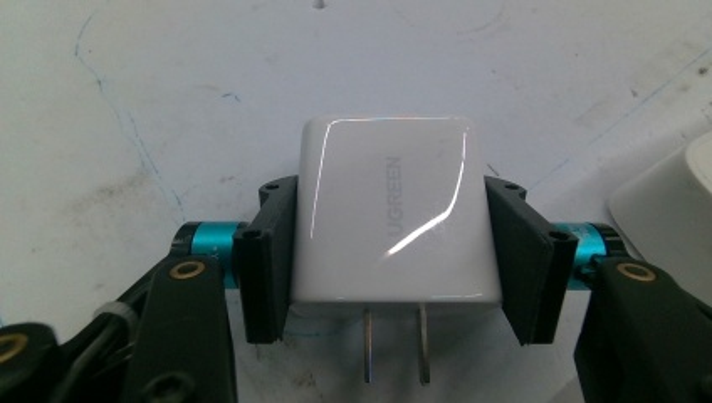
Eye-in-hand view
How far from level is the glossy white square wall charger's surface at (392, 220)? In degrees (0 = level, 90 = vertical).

3°

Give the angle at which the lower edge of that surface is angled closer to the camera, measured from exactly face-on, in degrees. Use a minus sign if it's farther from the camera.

18

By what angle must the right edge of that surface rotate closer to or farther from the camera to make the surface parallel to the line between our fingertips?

Turn it 1° farther from the camera

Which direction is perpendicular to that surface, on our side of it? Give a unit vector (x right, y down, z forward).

[-0.02, -0.36, -0.93]

